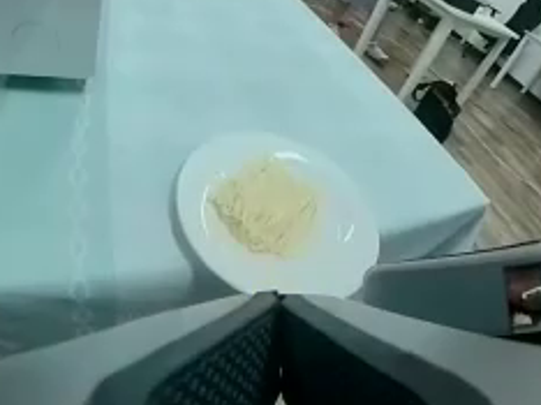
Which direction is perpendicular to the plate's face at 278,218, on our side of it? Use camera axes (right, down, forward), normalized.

(0.35, -0.54, -0.76)

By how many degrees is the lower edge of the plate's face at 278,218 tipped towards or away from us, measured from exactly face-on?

Towards by 33°.

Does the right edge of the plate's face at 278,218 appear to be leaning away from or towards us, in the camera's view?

Away.

